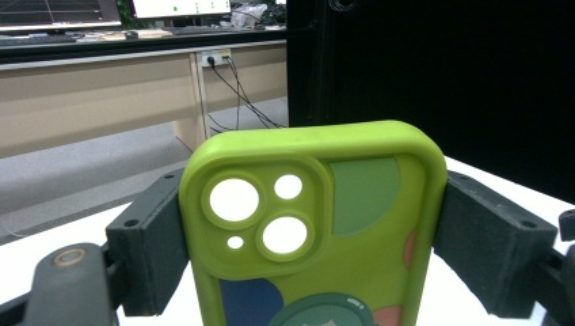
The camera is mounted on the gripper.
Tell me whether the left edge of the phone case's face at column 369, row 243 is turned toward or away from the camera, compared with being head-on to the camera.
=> toward
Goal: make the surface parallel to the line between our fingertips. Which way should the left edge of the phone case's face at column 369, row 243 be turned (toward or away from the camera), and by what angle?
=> turn it 6° away from the camera
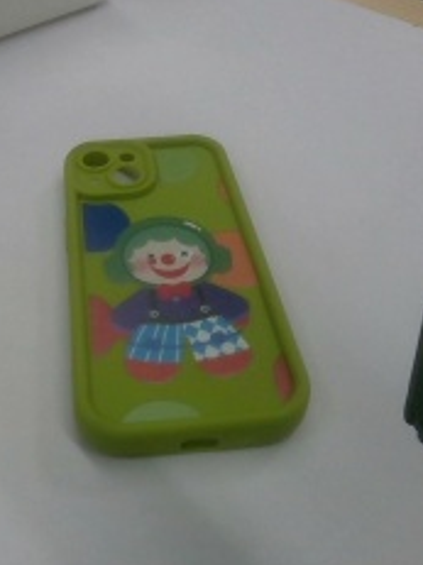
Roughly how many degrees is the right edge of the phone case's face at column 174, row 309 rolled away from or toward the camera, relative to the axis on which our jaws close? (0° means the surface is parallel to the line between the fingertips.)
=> 2° toward
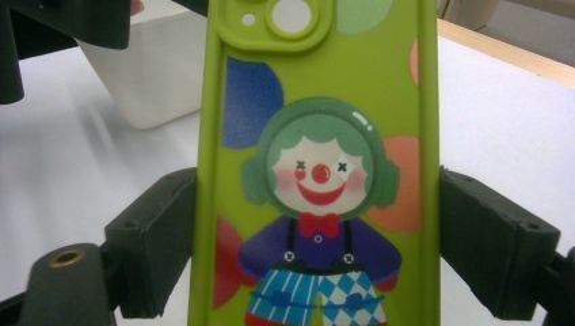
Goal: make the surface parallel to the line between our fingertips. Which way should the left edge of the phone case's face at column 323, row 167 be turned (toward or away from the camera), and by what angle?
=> turn it 2° toward the camera
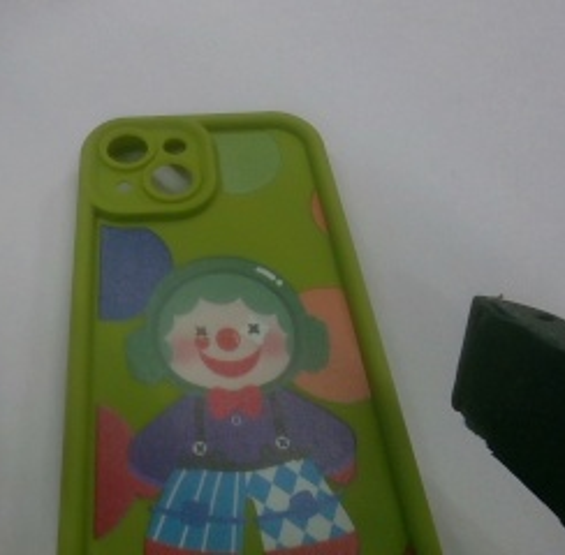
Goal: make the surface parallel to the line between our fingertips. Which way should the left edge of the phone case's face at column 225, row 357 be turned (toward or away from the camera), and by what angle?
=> turn it 2° toward the camera
